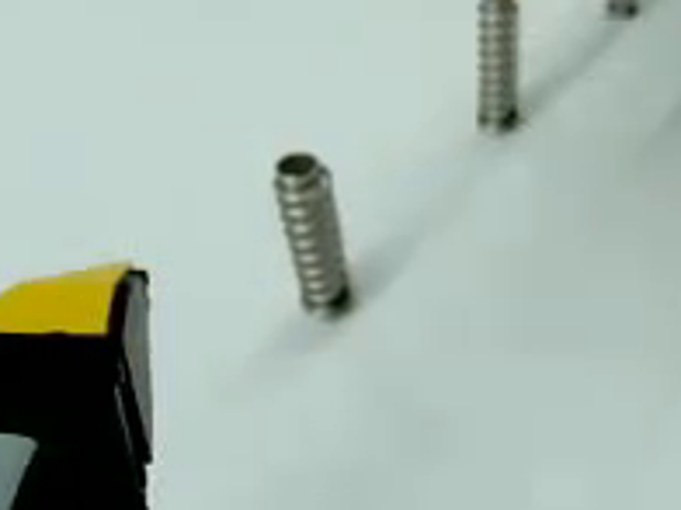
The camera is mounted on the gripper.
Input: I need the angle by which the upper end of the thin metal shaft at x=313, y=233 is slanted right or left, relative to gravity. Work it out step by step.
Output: Ends: upper x=296, y=153; lower x=331, y=314
Axis, lower to upper (right, down, forward): (-0.12, -0.68, -0.72)
Up: (-0.11, -0.66, -0.74)
Result: 0°.
